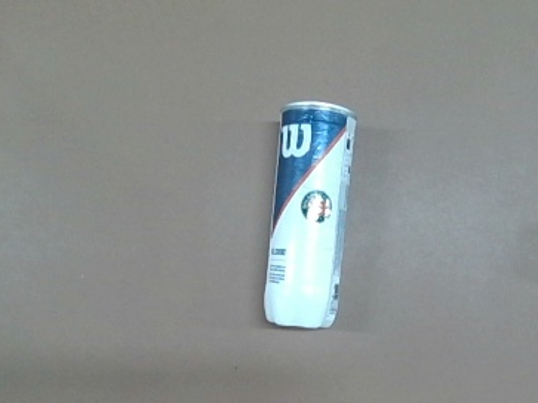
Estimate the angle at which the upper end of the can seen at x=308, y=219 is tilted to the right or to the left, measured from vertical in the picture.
5° to the right

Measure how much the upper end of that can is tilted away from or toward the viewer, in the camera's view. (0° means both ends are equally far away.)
4° away from the viewer

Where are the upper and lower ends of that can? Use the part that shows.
x=318, y=101 and x=298, y=327

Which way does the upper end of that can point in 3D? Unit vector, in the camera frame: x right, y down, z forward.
[0.09, -0.99, 0.08]

